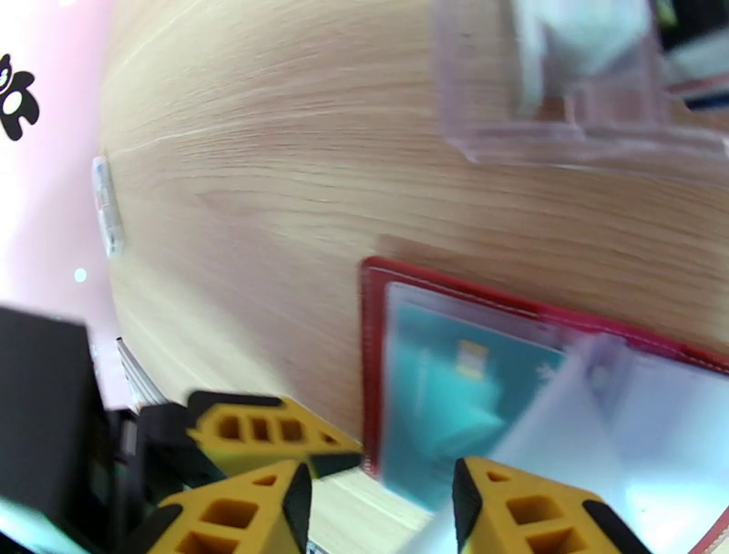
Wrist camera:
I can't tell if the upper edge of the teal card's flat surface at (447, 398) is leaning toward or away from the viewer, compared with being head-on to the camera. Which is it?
Toward.
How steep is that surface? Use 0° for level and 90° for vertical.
3 degrees.
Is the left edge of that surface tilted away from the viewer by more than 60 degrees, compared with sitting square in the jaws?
No.
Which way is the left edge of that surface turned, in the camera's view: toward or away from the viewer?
Away.
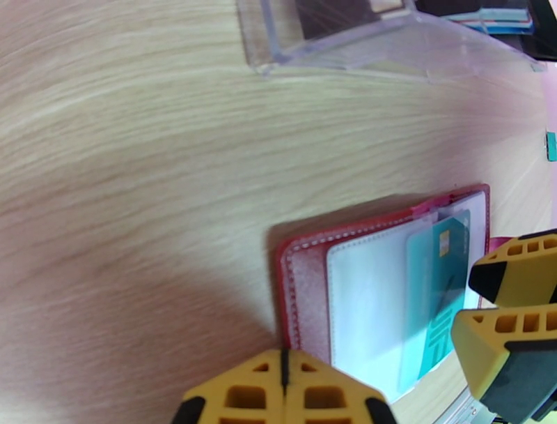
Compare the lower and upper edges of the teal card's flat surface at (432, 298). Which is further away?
Lower.
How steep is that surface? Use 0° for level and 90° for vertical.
4 degrees.
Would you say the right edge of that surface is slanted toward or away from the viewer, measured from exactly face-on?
Away.
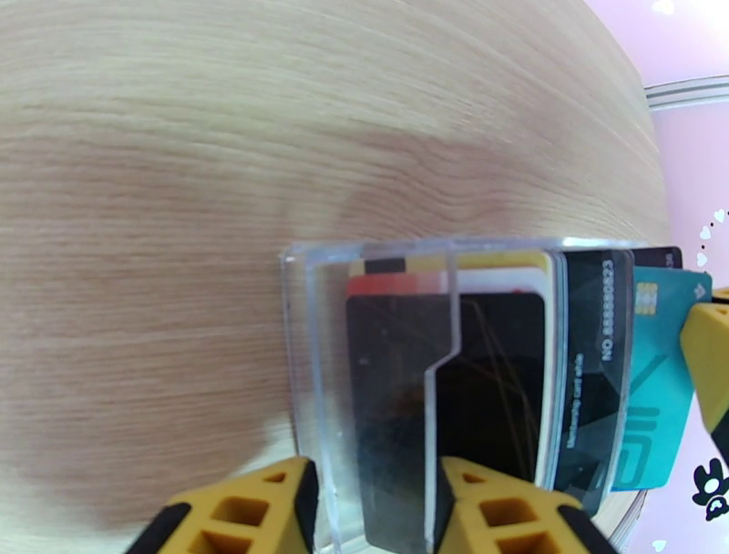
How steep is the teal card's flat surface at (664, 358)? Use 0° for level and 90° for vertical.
61 degrees.
